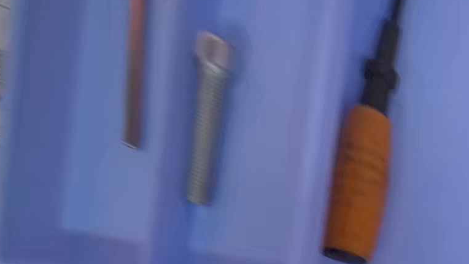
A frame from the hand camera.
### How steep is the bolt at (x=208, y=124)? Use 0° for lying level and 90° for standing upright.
5°.

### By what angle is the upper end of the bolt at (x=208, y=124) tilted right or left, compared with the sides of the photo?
Right by 6°.

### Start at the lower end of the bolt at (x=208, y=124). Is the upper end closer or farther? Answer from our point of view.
Farther.

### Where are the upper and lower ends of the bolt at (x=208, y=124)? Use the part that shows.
(x=217, y=36) and (x=198, y=204)

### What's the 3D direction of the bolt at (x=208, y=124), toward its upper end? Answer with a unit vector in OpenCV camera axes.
x=0.23, y=-0.96, z=0.17

